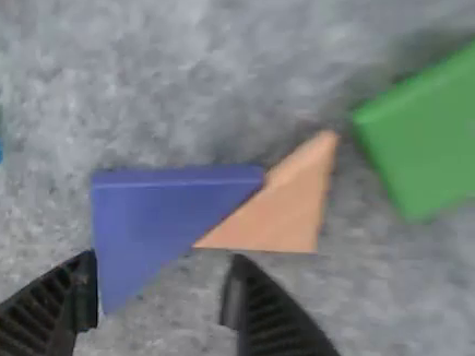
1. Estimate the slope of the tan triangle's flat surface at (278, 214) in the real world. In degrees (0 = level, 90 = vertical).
1 deg.
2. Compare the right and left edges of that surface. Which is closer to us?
Left.
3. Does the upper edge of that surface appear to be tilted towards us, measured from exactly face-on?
Yes.
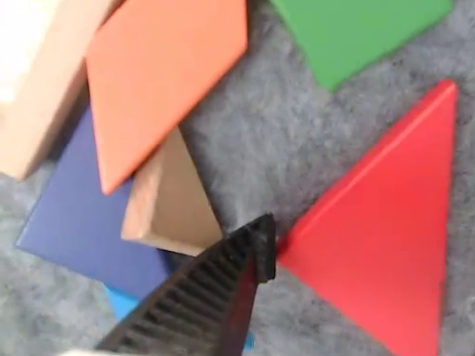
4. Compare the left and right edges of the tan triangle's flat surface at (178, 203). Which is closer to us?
Left.
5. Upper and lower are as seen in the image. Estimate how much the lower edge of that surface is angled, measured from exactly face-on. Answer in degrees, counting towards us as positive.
-3
